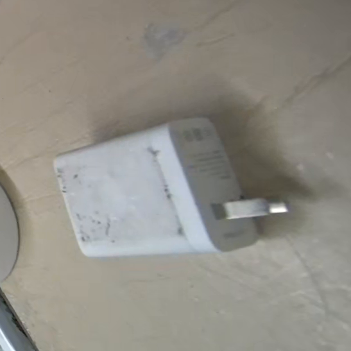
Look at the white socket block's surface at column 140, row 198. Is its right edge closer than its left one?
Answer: Yes.
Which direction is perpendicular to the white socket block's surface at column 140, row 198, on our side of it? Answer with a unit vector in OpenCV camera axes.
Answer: x=-0.49, y=0.12, z=-0.86
